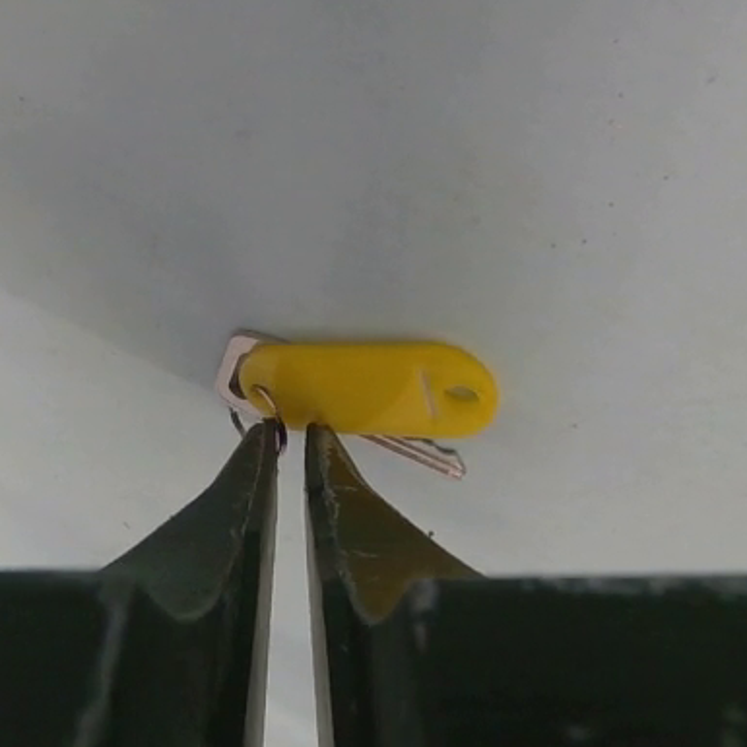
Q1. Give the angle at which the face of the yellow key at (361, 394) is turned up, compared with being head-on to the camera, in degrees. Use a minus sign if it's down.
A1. -44

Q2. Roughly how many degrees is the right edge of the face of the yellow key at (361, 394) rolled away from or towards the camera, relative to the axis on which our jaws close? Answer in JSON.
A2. {"direction": "towards", "degrees": 19}

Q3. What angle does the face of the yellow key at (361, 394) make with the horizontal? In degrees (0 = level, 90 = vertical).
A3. 4 deg

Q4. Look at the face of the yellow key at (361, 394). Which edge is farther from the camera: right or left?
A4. the left edge

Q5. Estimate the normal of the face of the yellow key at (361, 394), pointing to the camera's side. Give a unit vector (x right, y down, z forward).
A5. [-0.25, 0.65, -0.71]

